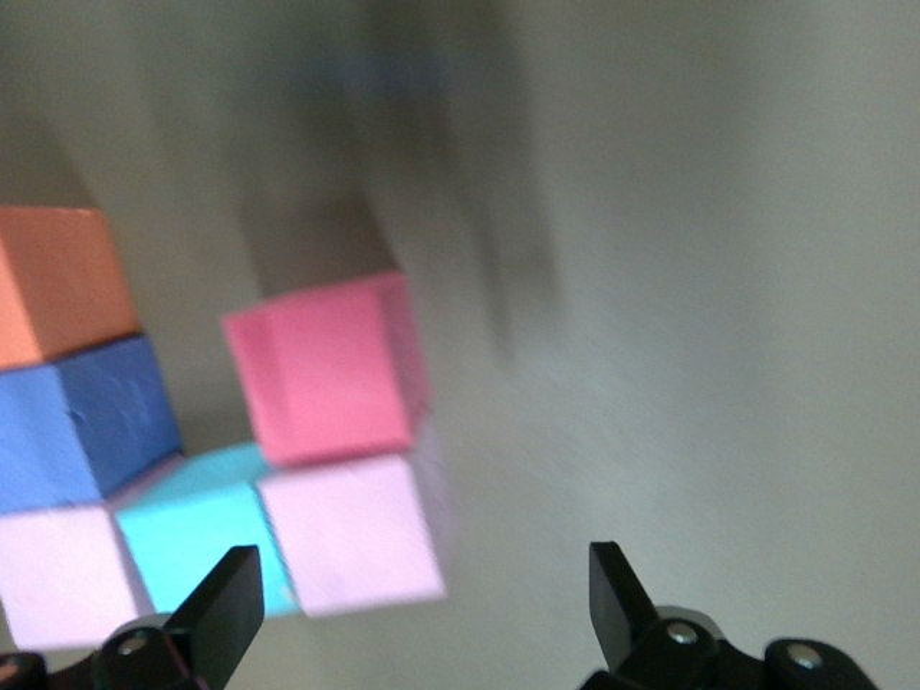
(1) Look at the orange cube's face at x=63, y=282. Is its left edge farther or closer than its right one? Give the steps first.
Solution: Normal (right, down, forward): [0.98, -0.18, -0.09]
Result: closer
